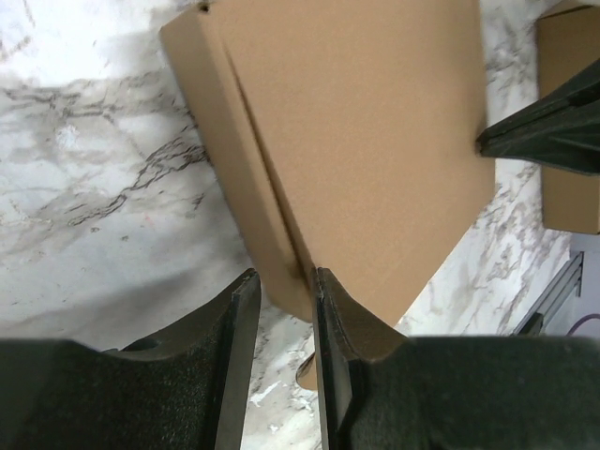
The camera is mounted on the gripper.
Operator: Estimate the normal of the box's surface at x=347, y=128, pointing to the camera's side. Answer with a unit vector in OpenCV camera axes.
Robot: x=0.65, y=0.08, z=-0.76
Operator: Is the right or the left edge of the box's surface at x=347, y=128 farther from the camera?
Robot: right
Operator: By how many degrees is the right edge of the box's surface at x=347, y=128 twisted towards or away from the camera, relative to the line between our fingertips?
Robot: 40° away
